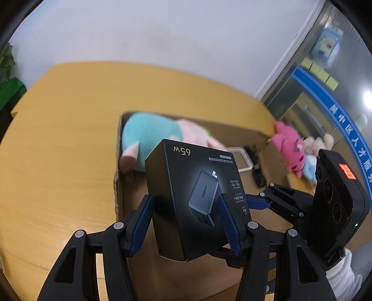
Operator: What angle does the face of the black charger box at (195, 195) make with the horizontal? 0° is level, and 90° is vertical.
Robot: 13 degrees
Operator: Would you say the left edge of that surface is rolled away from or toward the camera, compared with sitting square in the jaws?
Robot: Toward the camera
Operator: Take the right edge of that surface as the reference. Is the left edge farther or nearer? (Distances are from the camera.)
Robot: Nearer
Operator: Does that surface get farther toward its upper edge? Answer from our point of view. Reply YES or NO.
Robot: YES
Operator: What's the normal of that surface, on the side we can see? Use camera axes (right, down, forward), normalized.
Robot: (0.53, -0.44, -0.73)
